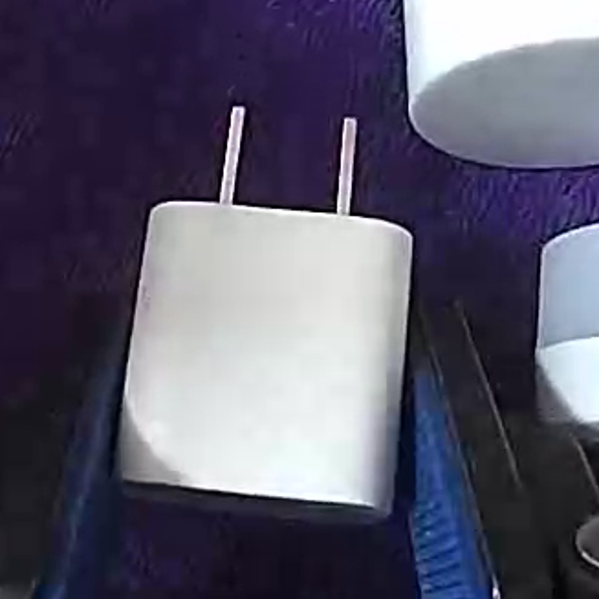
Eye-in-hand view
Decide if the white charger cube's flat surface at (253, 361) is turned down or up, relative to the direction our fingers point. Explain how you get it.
Normal (right, down, forward): (0.01, -0.26, -0.97)
Fingers: (-0.03, -0.46, 0.89)
Result: up

